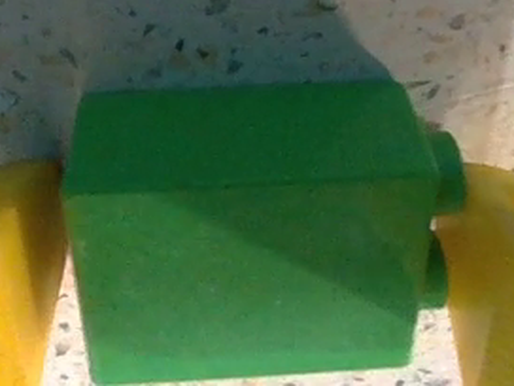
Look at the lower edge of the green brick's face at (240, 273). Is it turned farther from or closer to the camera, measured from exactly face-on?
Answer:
Farther from the camera.
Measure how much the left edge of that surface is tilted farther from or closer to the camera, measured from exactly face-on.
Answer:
6° closer to the camera.
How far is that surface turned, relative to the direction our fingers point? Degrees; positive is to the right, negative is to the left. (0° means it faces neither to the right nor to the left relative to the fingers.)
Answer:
5
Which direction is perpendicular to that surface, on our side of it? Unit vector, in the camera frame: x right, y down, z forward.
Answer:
[0.09, 0.70, -0.70]
